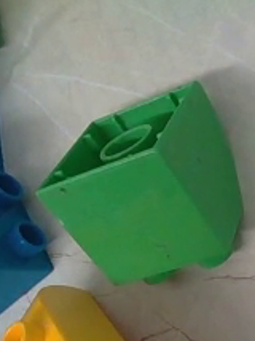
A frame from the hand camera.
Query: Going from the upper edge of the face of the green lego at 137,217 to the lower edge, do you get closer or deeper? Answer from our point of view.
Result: deeper
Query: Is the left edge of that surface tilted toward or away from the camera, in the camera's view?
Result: away from the camera
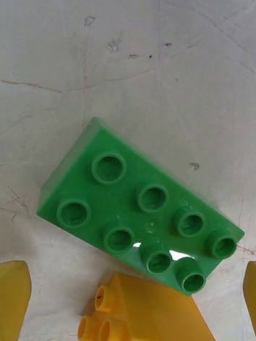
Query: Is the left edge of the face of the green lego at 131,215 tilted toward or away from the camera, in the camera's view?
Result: toward the camera
